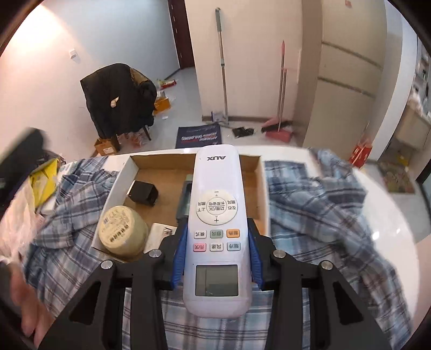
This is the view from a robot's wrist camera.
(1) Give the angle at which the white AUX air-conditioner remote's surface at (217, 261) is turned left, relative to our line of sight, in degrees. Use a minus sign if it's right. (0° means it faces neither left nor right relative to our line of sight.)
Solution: 5
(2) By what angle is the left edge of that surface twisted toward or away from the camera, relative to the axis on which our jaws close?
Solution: away by 6 degrees
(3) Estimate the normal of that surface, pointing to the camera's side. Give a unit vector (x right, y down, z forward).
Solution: (-0.10, -0.61, -0.79)
